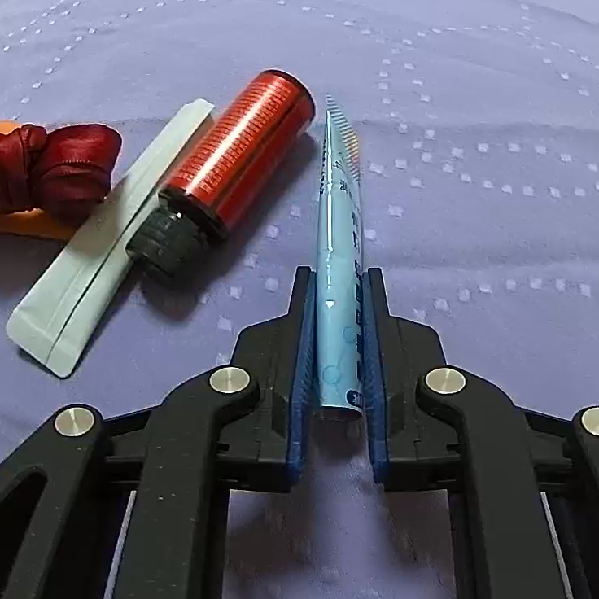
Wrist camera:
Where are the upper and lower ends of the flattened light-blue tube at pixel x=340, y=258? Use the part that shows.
x=343, y=103 and x=337, y=412
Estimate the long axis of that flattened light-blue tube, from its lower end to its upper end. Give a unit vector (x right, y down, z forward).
[0.06, -0.89, 0.45]
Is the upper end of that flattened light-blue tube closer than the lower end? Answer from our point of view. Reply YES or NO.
NO
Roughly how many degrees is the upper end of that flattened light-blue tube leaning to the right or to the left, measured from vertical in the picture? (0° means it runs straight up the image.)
Right by 1 degree
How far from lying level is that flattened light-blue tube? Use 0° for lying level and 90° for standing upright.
4 degrees
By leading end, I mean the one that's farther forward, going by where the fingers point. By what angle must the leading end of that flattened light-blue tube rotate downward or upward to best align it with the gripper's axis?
Turn it down by 32 degrees
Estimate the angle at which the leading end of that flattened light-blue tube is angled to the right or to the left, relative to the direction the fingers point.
Right by 1 degree
